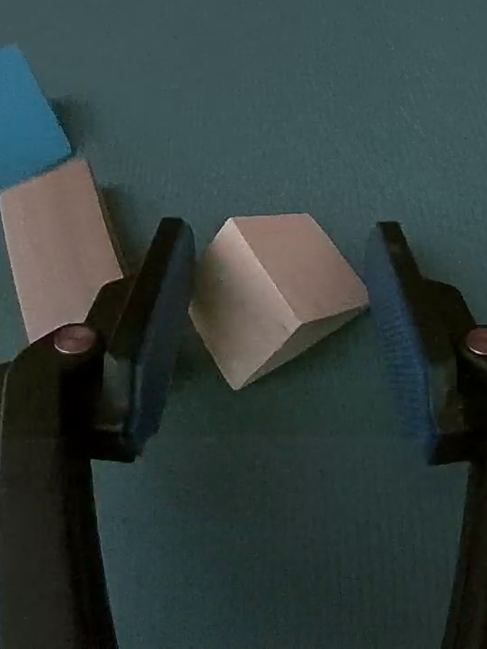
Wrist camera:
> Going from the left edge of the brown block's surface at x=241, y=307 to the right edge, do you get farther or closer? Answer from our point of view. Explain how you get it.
Normal (right, down, forward): x=-0.60, y=0.20, z=-0.78
Result: closer
